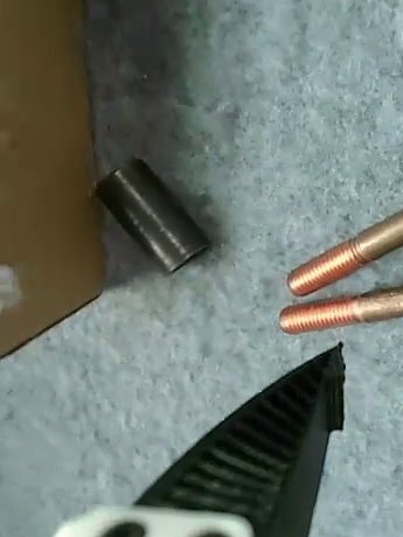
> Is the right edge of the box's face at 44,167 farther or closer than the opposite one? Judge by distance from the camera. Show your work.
Normal (right, down, forward): [0.93, 0.12, -0.36]
Result: Farther.
